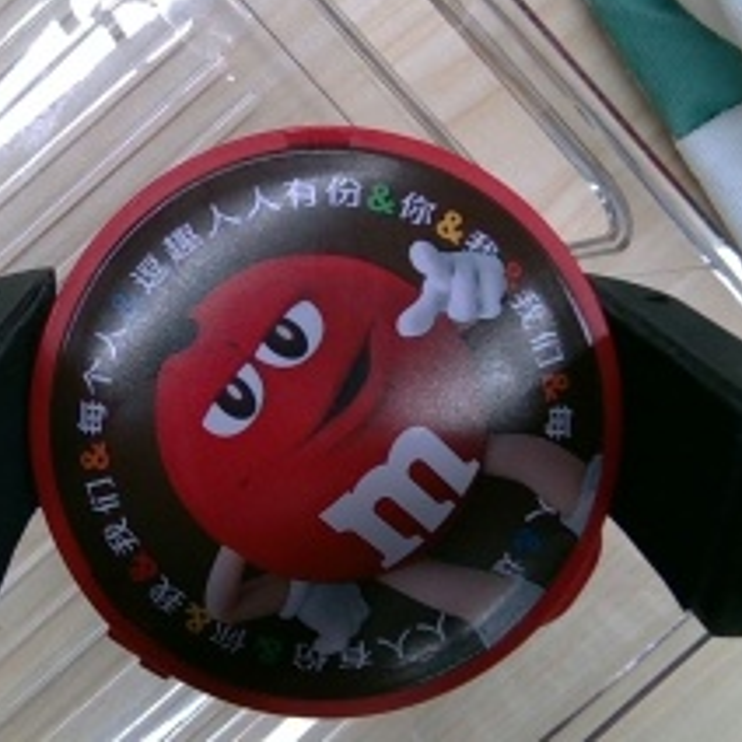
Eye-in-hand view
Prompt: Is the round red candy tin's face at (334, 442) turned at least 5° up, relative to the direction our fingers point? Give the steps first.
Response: Normal (right, down, forward): (0.12, 0.07, -0.99)
Fingers: (-0.14, -0.36, 0.92)
Result: yes

